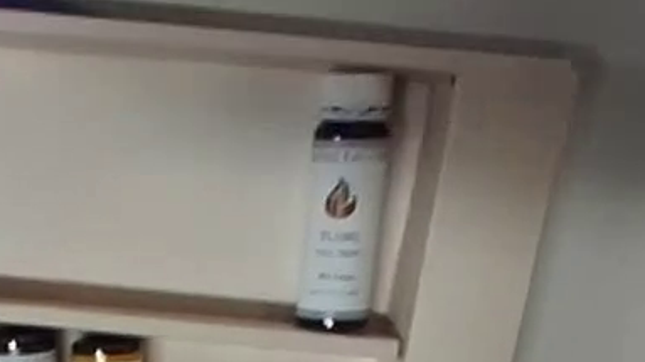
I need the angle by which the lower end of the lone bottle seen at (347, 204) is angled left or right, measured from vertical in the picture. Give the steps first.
Ends: lower (333, 329); upper (361, 71)
Result: Left by 6°.

